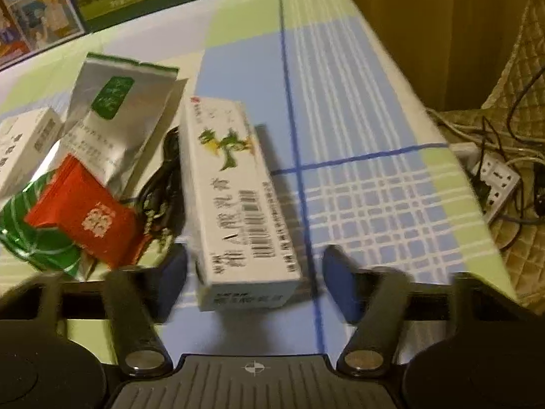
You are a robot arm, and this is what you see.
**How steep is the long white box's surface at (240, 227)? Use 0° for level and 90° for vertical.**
21°

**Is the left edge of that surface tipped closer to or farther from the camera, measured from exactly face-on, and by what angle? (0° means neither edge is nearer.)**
closer by 7°

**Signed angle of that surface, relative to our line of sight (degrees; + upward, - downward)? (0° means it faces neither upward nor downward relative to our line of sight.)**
38

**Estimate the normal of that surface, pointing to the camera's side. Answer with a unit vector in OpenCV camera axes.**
x=0.16, y=-0.66, z=-0.74

